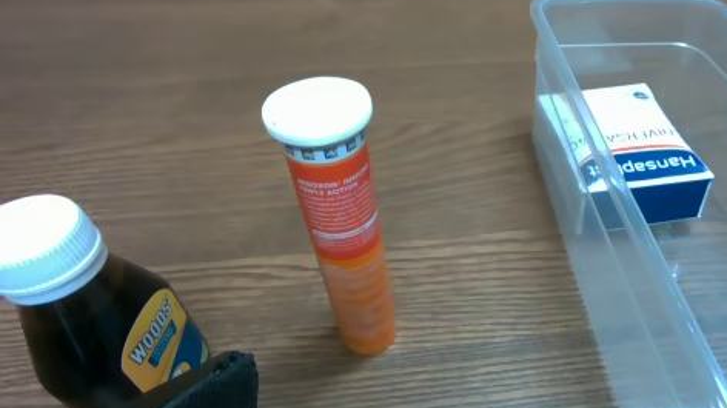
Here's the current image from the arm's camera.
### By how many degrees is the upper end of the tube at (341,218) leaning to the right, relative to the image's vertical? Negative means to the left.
-12

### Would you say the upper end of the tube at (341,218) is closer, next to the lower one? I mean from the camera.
yes

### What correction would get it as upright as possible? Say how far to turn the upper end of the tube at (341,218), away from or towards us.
turn it 2 degrees away from us

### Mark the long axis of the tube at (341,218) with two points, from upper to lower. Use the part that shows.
(312,78) and (371,355)

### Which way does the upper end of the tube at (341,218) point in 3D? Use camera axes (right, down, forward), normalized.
x=-0.11, y=-0.70, z=-0.71

